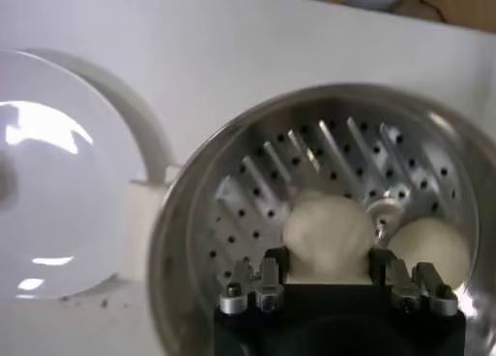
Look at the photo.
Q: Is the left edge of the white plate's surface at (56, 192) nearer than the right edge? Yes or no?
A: No.
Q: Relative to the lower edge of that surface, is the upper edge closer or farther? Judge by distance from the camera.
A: Closer.
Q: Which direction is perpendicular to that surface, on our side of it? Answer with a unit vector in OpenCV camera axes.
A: [-0.15, 0.20, -0.97]
